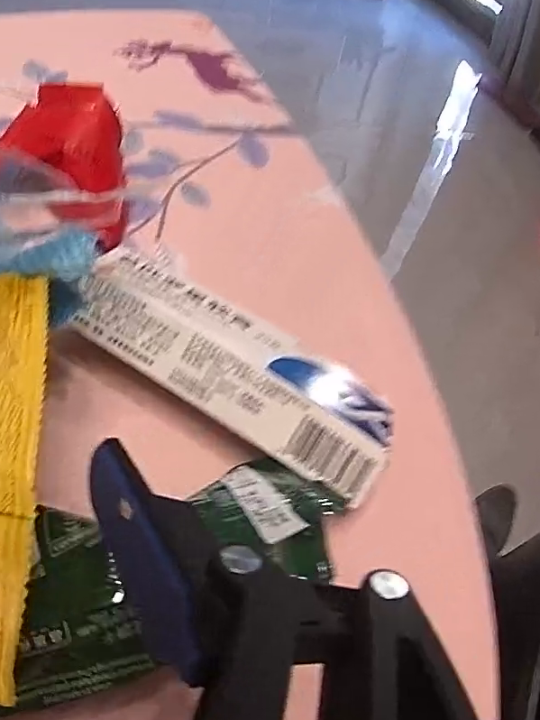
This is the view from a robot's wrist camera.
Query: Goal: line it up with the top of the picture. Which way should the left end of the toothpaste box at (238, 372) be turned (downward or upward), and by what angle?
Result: turn it downward by 32 degrees
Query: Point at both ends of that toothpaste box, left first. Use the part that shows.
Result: (86, 282) and (383, 468)
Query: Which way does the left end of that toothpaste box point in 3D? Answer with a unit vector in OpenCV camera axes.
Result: [-0.86, -0.50, -0.03]
